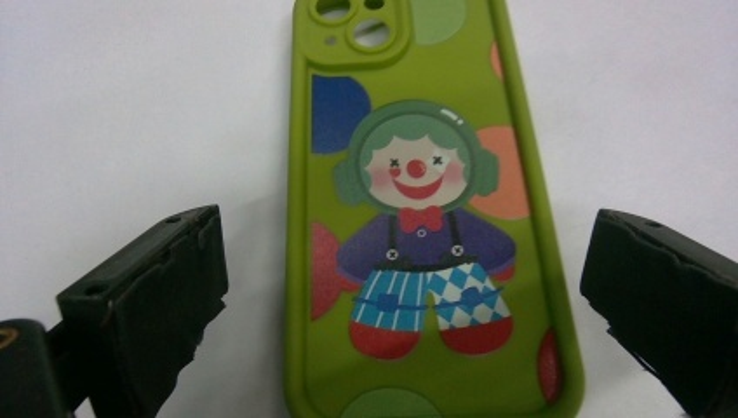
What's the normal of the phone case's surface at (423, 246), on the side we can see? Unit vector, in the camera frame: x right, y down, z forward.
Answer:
[-0.06, -0.30, -0.95]
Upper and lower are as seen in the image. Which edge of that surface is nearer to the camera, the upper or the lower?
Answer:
Lower.
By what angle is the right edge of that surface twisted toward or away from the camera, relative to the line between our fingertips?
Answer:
3° toward.
